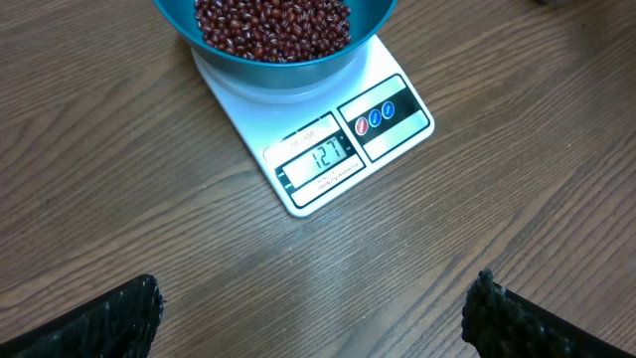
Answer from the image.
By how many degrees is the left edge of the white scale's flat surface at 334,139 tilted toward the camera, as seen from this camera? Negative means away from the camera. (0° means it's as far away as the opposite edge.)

12

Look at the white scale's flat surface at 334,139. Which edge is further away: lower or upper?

Upper

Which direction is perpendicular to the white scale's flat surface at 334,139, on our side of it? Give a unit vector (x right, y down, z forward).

x=0.15, y=-0.14, z=-0.98

